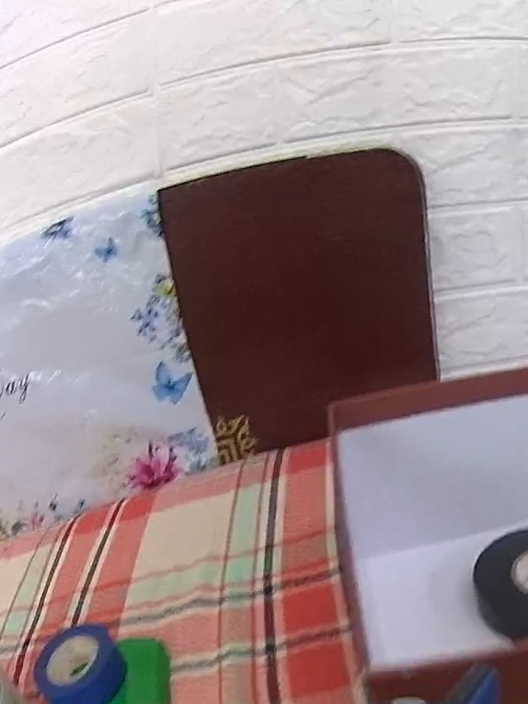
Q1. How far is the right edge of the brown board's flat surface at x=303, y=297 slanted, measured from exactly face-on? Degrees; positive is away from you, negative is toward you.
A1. -1

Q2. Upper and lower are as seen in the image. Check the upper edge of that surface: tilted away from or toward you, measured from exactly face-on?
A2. toward

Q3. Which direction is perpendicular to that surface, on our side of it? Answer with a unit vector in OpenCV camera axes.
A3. [-0.07, 0.26, -0.96]

